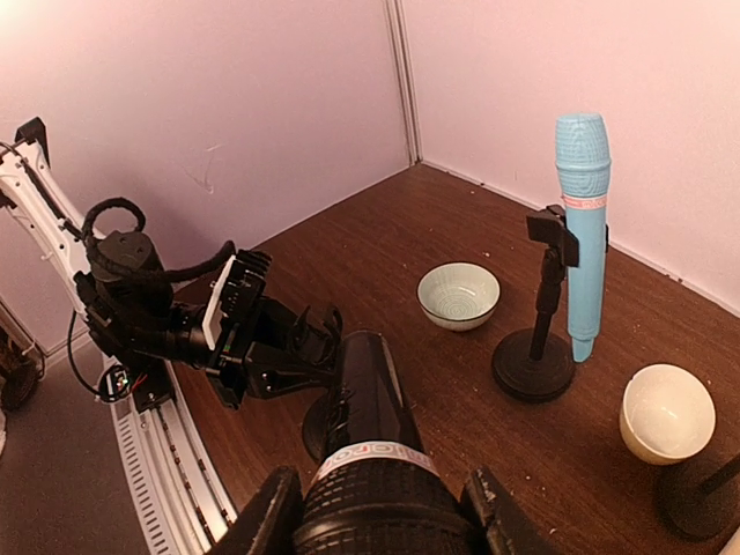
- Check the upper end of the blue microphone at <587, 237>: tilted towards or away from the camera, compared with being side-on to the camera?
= towards the camera
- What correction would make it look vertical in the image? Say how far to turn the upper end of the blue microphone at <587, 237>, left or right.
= 0 degrees
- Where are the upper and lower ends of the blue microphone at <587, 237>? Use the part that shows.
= <580, 113> and <581, 361>
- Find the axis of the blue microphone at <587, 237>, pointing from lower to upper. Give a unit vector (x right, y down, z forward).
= [-0.26, -0.84, -0.48]
